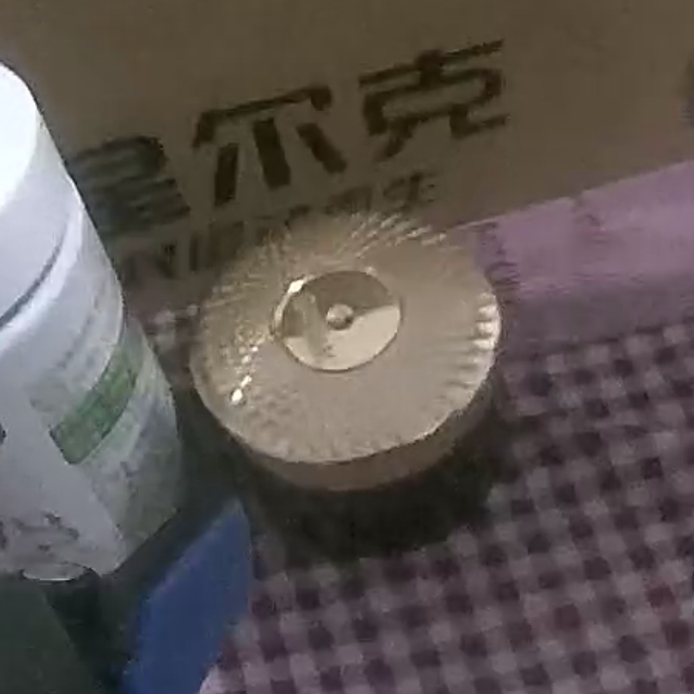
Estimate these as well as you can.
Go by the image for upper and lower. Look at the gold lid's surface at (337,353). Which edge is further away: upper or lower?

Upper

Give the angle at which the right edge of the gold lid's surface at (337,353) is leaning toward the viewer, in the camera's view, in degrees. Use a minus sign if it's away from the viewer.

10

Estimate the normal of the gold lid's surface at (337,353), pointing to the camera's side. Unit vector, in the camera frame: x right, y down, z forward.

x=-0.14, y=-0.49, z=-0.86

